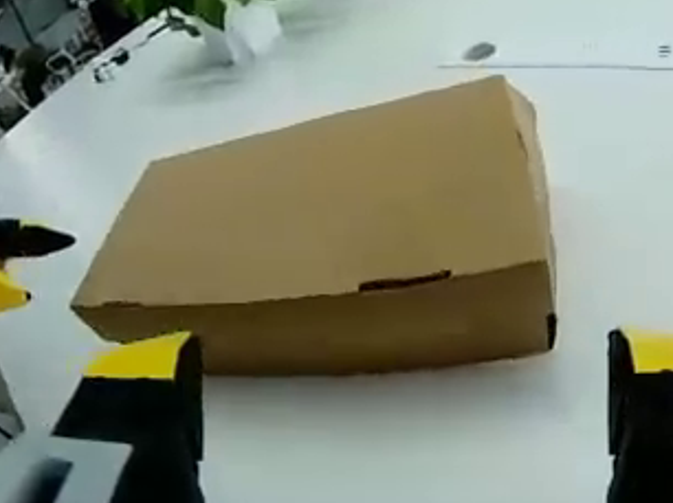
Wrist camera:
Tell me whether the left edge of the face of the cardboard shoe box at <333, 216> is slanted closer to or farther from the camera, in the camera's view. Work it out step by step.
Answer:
Normal (right, down, forward): x=-0.39, y=-0.61, z=-0.69
Result: farther from the camera
